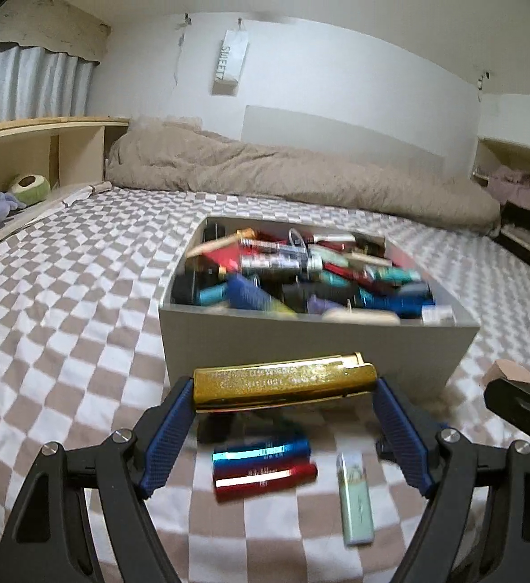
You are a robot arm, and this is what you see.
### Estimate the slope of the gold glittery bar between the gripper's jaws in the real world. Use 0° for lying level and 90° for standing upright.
11 deg

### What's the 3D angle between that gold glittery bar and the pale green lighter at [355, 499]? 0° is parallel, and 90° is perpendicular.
85 deg

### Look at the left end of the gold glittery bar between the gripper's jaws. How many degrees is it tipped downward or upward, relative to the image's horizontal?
6 deg down

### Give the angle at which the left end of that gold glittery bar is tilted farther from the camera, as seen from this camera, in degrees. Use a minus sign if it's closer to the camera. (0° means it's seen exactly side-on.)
-2

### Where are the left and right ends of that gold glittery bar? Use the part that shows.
[192, 391] and [376, 372]

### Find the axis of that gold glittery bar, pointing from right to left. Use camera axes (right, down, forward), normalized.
x=-1.00, y=0.09, z=0.00

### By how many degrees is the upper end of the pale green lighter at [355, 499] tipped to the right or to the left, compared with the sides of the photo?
8 deg left

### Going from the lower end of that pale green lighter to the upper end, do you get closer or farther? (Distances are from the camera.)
Farther

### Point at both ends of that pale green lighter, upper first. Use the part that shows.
[347, 450] and [361, 546]

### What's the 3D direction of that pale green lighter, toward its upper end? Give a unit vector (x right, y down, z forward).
x=0.05, y=-0.47, z=0.88

